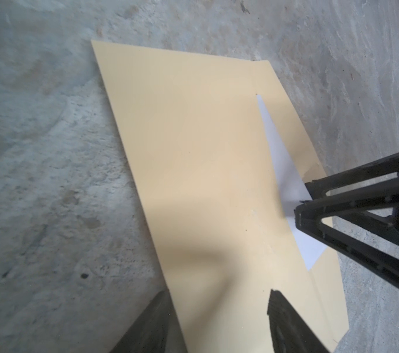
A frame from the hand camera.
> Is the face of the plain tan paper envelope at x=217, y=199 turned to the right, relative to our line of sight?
Yep.
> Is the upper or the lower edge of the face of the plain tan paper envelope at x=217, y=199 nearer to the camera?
Lower.
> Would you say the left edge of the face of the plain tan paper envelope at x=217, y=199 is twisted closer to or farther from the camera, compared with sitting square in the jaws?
Closer.
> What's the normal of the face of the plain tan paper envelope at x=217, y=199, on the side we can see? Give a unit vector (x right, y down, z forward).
x=0.42, y=-0.21, z=-0.88
